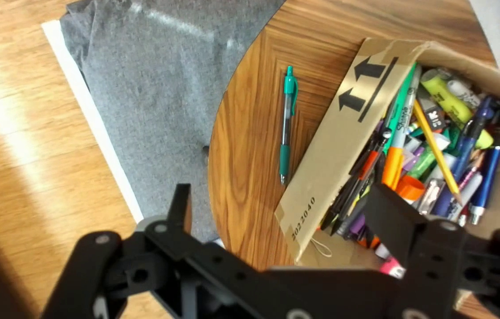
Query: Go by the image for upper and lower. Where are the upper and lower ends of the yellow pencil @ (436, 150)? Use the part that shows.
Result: (413, 100) and (460, 202)
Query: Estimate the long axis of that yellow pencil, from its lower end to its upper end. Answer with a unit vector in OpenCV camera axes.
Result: x=-0.38, y=-0.92, z=0.05
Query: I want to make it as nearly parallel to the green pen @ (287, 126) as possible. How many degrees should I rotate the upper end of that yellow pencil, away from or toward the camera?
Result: turn it 8 deg toward the camera
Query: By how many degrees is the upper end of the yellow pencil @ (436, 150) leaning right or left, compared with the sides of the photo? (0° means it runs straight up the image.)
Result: 25 deg left
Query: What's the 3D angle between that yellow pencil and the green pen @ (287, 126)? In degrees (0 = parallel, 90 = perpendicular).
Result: 33 deg
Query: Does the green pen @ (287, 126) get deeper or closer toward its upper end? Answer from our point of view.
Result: closer
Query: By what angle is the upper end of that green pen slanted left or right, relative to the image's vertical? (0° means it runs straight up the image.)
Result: 5 deg right
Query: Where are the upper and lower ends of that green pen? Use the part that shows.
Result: (292, 65) and (282, 184)
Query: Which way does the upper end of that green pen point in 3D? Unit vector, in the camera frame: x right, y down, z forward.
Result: x=0.05, y=-0.94, z=-0.34
